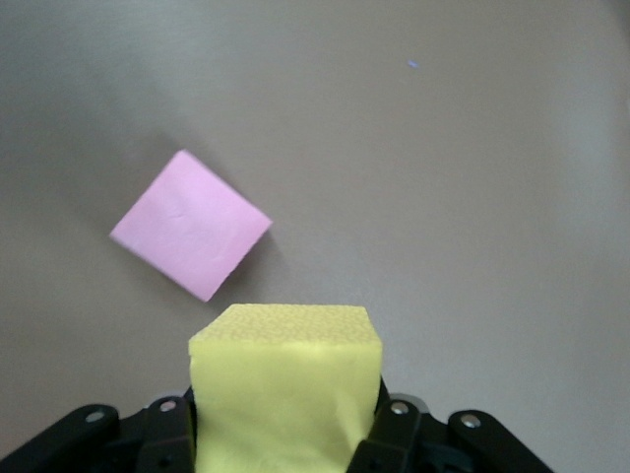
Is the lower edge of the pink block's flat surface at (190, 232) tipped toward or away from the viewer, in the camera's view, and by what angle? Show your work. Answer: Normal (right, down, forward): [0.22, 0.12, -0.97]
Result: Away by 6 degrees
